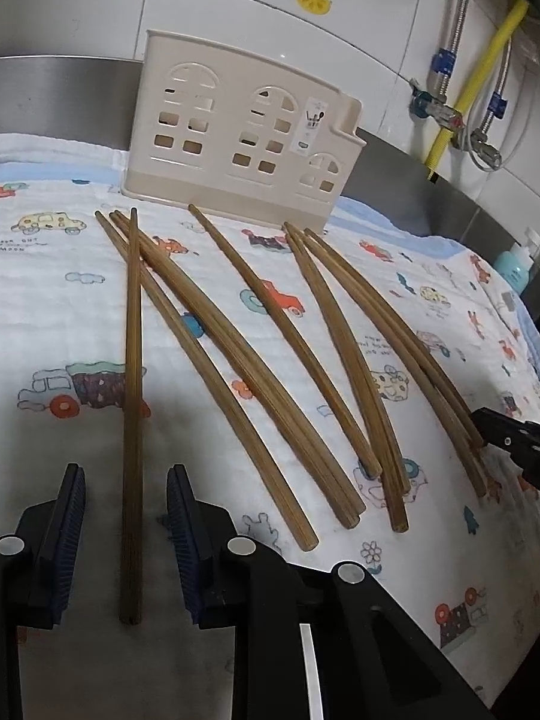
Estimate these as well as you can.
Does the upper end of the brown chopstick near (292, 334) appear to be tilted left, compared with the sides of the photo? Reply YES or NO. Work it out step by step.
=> Ends: upper (189, 204); lower (376, 477)
Result: YES
